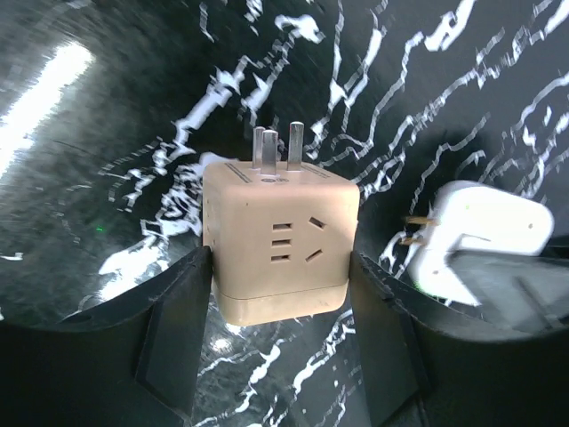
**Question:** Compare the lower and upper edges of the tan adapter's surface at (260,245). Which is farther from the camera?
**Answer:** Lower.

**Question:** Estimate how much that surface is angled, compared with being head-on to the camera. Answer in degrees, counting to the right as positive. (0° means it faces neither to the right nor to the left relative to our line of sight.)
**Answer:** 18

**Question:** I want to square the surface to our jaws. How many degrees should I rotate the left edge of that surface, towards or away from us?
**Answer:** Turn it 20° away from us.

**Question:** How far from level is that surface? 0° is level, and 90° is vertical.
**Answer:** 1°.

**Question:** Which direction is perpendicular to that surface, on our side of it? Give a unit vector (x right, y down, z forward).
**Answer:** (0.34, 0.32, -0.89)

